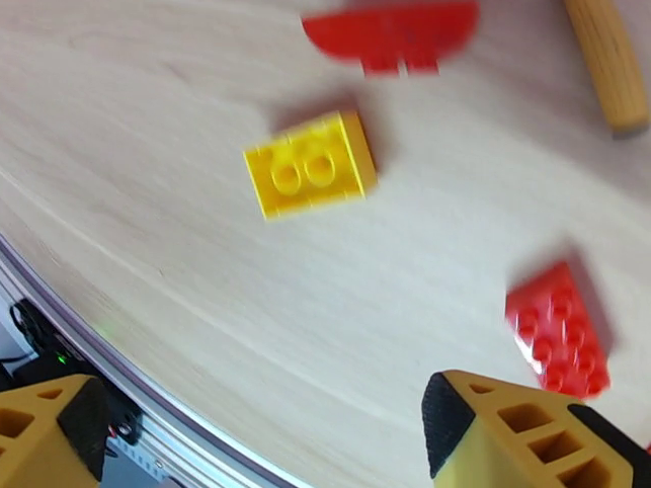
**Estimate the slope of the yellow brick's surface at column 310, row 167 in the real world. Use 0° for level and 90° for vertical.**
2°

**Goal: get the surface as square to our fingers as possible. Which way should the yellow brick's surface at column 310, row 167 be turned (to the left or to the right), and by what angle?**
turn it right by 30°

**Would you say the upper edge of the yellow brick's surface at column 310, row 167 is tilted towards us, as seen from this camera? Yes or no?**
yes

